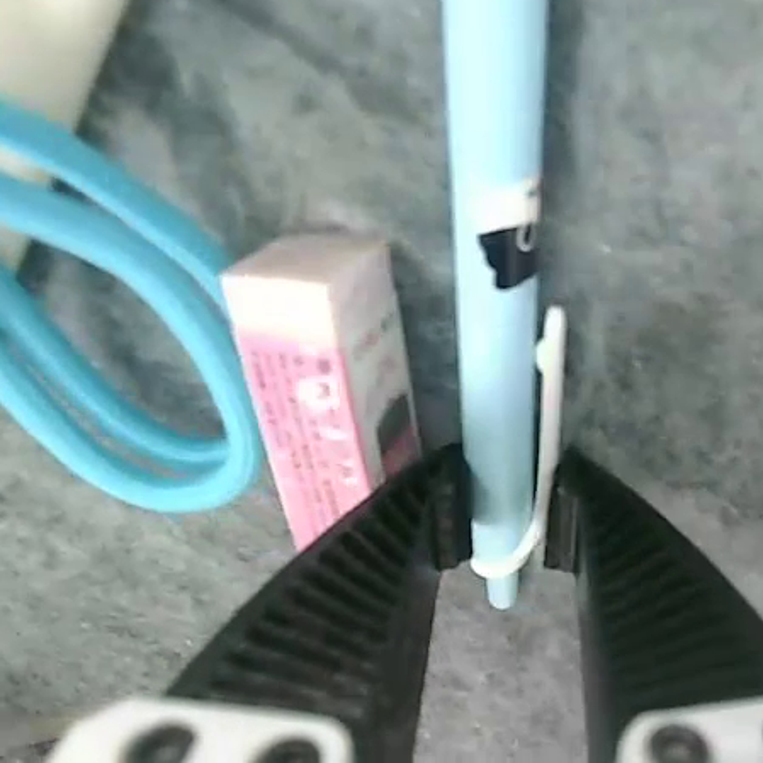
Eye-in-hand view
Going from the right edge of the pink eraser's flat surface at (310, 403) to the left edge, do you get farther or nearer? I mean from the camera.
farther

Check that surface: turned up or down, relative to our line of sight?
down

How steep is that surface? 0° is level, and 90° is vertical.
3°

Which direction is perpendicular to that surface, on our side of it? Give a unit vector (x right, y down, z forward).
x=-0.34, y=0.56, z=-0.76

